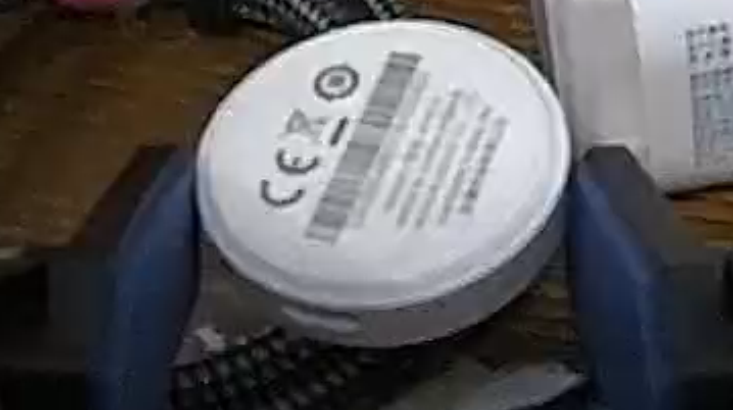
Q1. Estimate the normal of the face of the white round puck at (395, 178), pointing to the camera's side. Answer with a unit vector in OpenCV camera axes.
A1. x=-0.14, y=-0.73, z=-0.67

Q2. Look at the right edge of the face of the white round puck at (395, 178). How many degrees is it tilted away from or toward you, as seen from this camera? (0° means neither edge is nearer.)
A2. Toward by 11°.

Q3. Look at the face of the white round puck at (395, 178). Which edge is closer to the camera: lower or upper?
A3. Lower.

